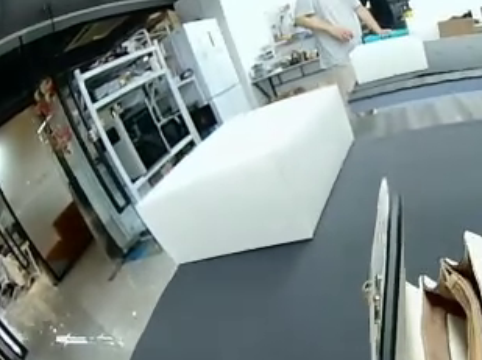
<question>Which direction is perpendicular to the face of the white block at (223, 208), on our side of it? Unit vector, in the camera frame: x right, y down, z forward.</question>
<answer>x=-0.42, y=0.45, z=-0.79</answer>
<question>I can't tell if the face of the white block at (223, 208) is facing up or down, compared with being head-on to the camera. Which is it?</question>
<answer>Down</answer>
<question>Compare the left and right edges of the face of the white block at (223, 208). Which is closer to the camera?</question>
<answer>Right</answer>
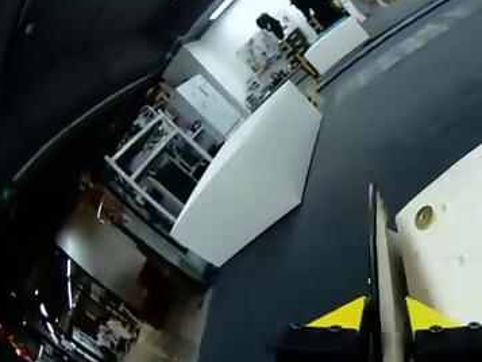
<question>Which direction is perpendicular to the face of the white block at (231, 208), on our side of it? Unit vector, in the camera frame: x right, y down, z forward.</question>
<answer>x=-0.33, y=0.55, z=-0.77</answer>
